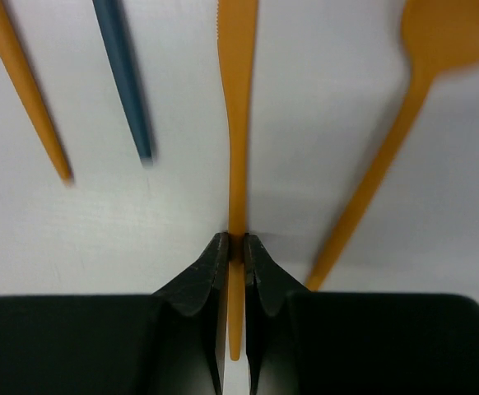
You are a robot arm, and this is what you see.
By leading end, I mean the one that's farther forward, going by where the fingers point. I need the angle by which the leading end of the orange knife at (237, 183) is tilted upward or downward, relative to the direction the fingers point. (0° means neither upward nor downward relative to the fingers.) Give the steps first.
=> Ends: upper (238, 0); lower (236, 360)
Axis, lower to upper (right, down, forward): (0.01, -0.94, -0.34)
Fingers: (0.00, -0.76, 0.65)
Result: Upward by 61°.
